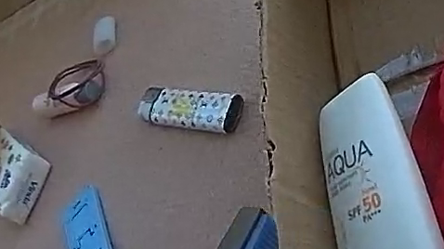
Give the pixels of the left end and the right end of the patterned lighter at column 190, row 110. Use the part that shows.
column 138, row 105 and column 242, row 115
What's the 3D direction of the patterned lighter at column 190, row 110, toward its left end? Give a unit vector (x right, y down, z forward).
x=-0.71, y=-0.07, z=0.70
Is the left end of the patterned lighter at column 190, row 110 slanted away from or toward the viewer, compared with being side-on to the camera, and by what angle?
Away from the viewer by 49°.
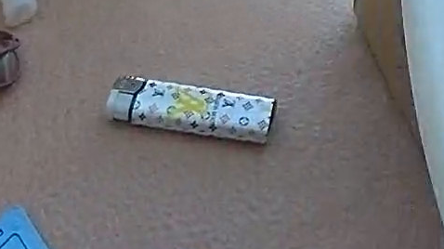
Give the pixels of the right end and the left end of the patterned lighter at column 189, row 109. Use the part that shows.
column 272, row 123 and column 108, row 96
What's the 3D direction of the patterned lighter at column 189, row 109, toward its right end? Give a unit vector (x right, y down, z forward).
x=0.97, y=0.15, z=-0.18
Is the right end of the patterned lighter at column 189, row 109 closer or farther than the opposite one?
Closer.
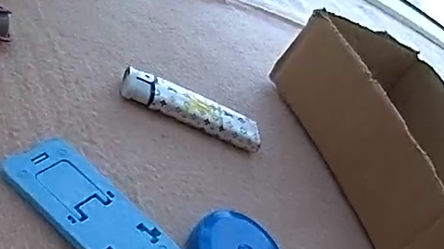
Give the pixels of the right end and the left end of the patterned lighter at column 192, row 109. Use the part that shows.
column 261, row 143 and column 121, row 78
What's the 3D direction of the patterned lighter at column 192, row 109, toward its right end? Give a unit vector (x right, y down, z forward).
x=0.84, y=0.39, z=0.37
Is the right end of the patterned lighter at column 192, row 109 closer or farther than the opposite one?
Farther.
